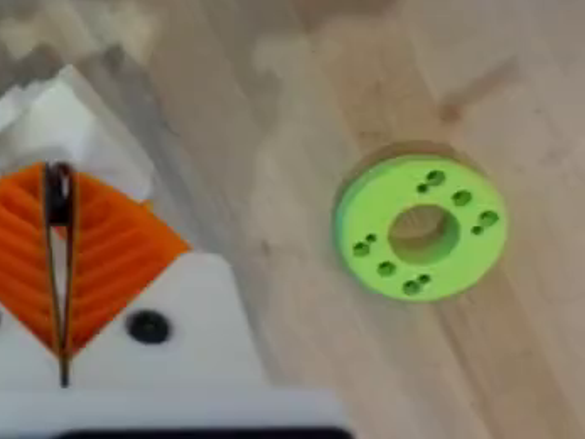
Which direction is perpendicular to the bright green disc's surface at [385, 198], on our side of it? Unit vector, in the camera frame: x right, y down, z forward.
(0.16, 0.37, -0.92)

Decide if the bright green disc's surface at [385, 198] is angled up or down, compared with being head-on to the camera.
Down

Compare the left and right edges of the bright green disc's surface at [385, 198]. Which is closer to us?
The left edge

